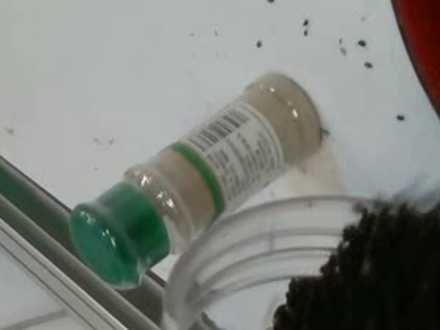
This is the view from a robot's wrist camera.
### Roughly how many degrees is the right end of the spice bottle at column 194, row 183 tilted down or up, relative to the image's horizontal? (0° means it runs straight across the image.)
36 deg up.

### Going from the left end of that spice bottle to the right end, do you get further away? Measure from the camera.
Yes.

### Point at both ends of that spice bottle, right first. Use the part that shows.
column 309, row 98 and column 85, row 262

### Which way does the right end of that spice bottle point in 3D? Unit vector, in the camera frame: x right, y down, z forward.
(0.70, -0.50, 0.52)

